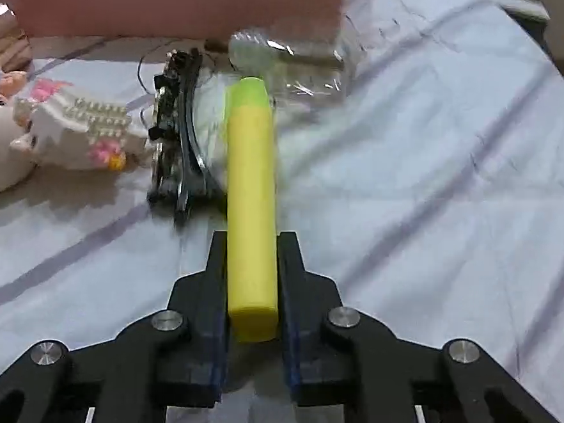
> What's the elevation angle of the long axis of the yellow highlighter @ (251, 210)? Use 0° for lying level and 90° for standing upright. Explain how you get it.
Ends: lower (252, 342); upper (250, 77)
Axis, upper to lower (right, down, forward): (0.06, 0.79, -0.61)
Up: (-0.01, -0.54, -0.84)
Result: 4°
